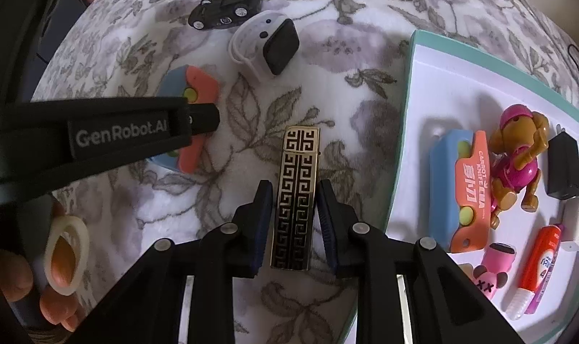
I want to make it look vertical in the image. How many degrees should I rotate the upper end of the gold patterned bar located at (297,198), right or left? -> Turn it 6° left.
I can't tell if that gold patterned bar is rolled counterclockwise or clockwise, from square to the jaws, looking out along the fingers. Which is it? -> Clockwise.
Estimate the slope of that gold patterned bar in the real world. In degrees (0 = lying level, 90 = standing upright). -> 3°.
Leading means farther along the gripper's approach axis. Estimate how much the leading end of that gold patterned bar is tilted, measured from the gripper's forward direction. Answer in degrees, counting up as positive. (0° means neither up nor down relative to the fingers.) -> 52
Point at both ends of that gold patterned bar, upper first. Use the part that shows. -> (305,126) and (288,269)
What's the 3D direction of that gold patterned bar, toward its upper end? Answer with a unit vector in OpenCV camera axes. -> x=0.12, y=-0.97, z=0.21
